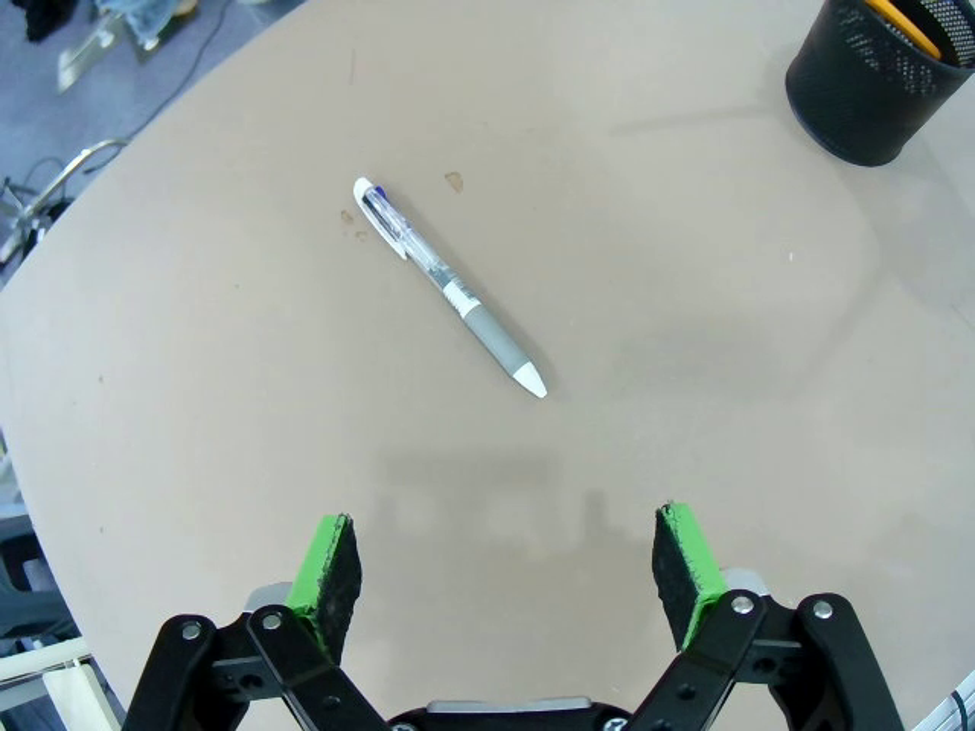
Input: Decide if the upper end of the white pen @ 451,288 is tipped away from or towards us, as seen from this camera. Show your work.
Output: Ends: upper 354,182; lower 546,395
Axis, lower to upper (right, down, forward): x=-0.64, y=-0.73, z=0.22
Result: Away from us.
